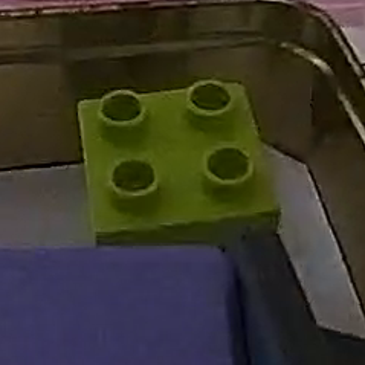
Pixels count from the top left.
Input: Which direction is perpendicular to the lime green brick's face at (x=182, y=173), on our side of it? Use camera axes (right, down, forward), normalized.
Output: [0.00, -0.61, -0.79]
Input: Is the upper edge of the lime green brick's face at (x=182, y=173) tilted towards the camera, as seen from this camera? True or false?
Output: false
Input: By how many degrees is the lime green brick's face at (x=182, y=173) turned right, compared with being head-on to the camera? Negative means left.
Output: 0
